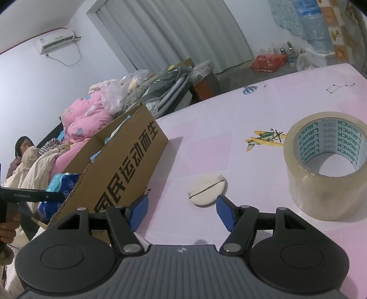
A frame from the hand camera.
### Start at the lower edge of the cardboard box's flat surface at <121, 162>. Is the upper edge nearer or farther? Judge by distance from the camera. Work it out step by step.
Normal (right, down, forward): [0.87, -0.20, -0.45]
Result: farther

